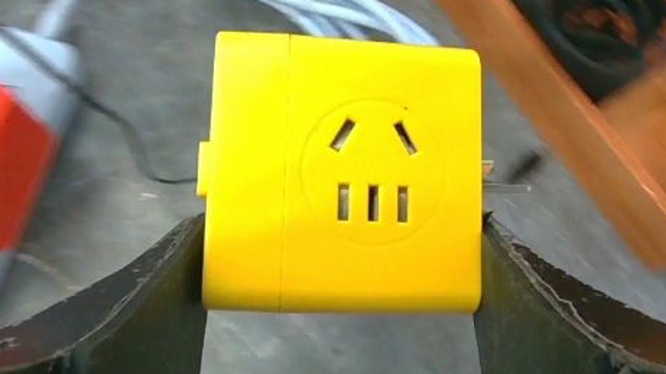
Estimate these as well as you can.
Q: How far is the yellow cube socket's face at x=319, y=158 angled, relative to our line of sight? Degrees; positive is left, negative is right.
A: -6
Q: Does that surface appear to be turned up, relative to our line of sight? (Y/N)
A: Y
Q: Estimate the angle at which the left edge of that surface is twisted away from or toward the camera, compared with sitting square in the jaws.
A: 9 degrees toward
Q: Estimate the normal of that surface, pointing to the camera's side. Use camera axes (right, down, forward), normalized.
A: [0.13, -0.11, -0.99]
